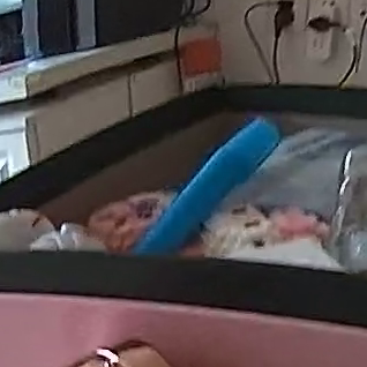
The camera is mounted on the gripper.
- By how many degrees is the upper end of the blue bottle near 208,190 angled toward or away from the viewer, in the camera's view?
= Away by 37°
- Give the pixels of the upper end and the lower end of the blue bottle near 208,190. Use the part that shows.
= 276,122 and 145,261
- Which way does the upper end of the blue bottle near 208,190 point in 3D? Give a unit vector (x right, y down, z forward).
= x=0.56, y=-0.59, z=0.58
